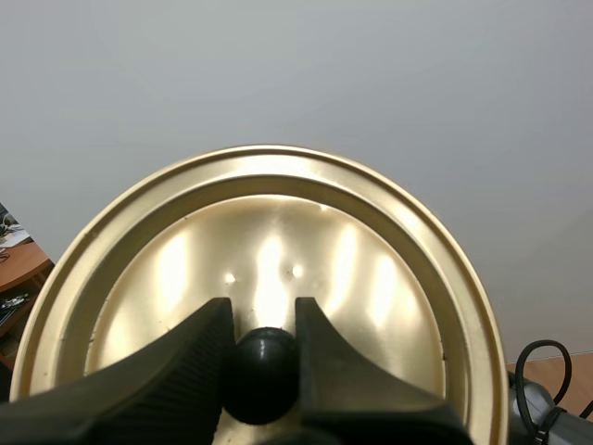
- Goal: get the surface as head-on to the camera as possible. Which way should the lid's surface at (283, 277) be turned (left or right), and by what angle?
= turn it 4° right
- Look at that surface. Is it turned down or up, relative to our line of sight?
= up
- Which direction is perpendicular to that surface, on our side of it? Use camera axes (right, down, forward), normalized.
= [-0.03, -0.30, -0.95]
